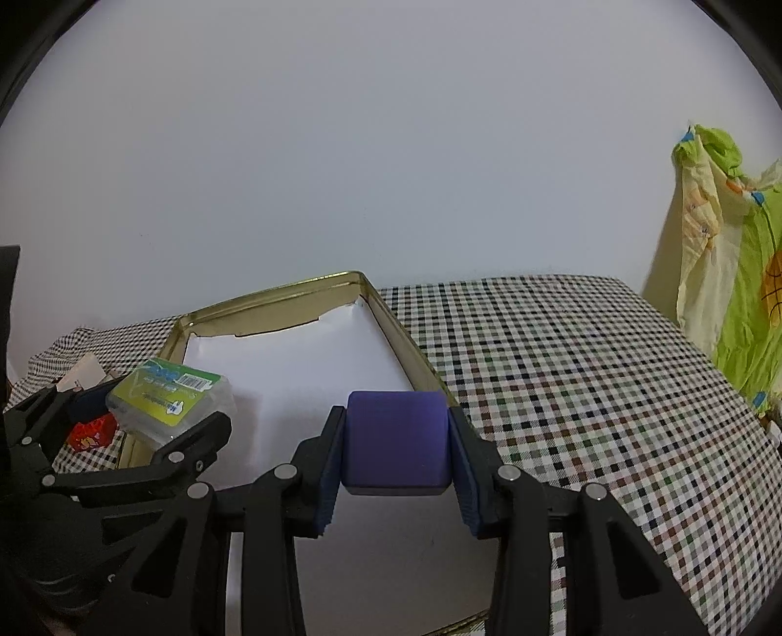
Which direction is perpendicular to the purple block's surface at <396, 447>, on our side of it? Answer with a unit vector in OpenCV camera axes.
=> [-0.02, -0.54, -0.84]
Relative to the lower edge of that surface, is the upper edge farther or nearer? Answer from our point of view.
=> farther
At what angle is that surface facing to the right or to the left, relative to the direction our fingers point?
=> left by 1 degree
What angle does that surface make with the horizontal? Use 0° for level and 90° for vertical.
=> 26 degrees
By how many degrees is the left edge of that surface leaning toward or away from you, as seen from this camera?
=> 0 degrees
